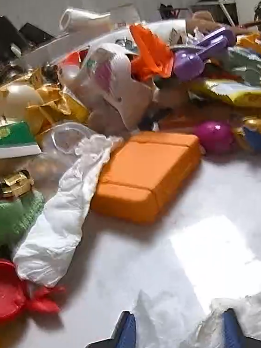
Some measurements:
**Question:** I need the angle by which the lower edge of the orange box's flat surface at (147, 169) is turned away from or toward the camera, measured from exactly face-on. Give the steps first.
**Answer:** Normal (right, down, forward): x=-0.27, y=-0.79, z=-0.56
Result: 55 degrees toward.

